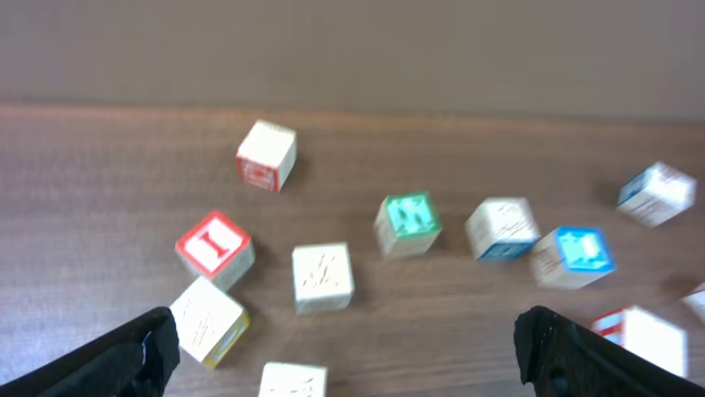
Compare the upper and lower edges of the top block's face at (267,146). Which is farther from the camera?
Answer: the upper edge
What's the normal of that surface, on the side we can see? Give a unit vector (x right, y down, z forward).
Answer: [0.12, -0.53, -0.84]
